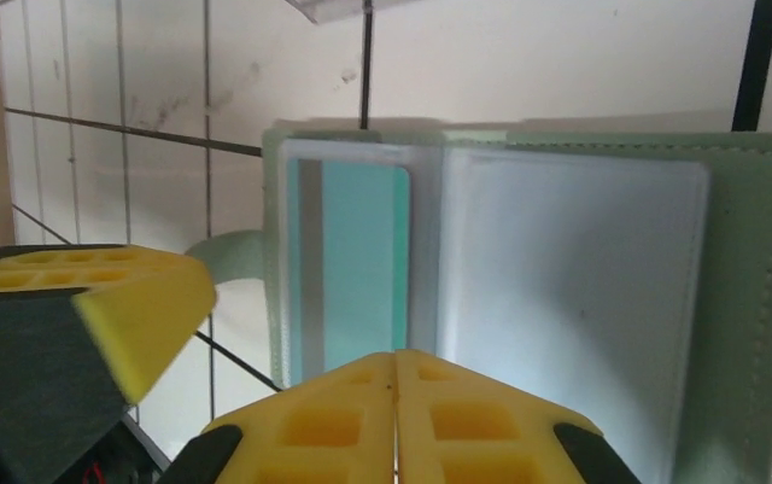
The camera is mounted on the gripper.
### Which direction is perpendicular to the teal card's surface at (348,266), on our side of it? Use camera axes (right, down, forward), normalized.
[-0.64, 0.18, -0.74]

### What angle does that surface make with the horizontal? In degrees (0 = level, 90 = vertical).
1 degree.

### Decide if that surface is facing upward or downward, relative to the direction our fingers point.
Up.

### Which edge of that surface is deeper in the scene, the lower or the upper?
Lower.

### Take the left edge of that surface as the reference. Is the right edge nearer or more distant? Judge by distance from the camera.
Nearer.

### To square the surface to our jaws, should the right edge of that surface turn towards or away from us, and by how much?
Turn it 39 degrees away from us.

